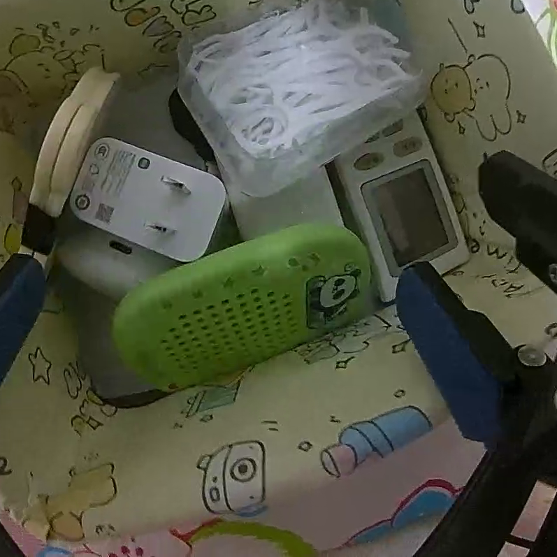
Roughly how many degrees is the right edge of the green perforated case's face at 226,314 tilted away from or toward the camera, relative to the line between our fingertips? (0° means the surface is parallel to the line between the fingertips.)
15 degrees away
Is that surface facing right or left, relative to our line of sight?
right
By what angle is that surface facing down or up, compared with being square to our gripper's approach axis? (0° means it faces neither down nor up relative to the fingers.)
11 degrees down
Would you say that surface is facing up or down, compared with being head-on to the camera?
down
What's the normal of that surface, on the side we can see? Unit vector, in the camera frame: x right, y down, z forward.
(0.38, 0.67, -0.63)
